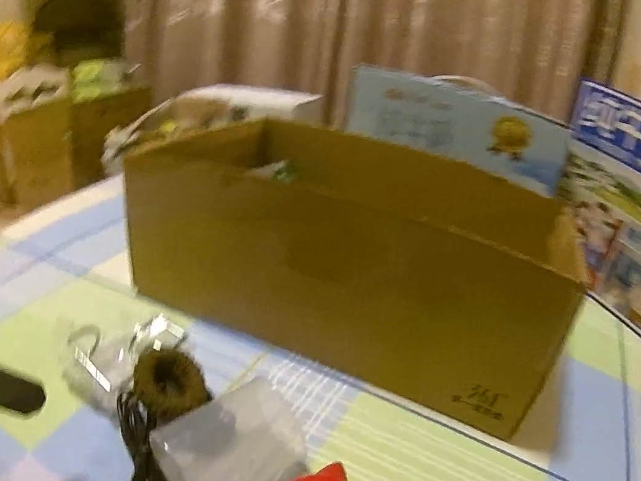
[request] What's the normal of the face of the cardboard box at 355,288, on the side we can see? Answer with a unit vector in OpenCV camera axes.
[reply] x=-0.41, y=0.33, z=-0.85
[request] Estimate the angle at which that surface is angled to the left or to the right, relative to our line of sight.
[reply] 23° left
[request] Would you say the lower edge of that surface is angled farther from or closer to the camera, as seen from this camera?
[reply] farther
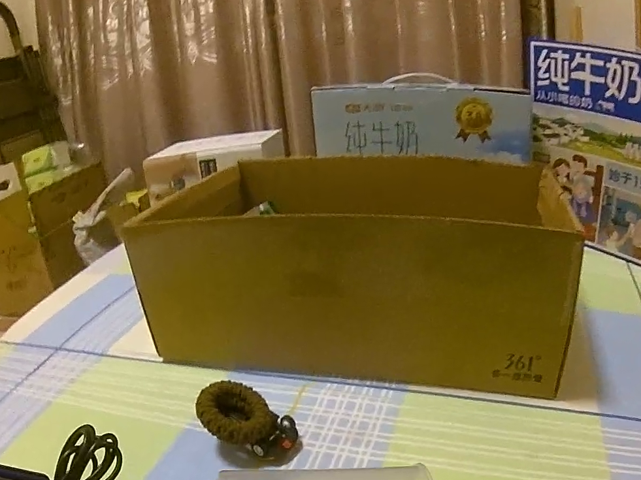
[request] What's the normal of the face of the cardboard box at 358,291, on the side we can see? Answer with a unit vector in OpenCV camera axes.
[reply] x=-0.29, y=0.36, z=-0.89
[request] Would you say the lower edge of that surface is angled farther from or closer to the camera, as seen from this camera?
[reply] farther
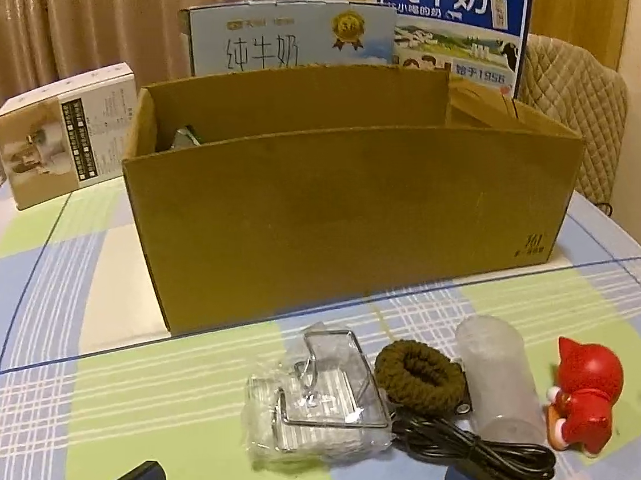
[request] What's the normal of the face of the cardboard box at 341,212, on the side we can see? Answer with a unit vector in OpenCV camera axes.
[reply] x=0.31, y=0.54, z=-0.78
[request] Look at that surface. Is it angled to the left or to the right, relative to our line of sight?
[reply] right
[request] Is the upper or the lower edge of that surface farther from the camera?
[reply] lower
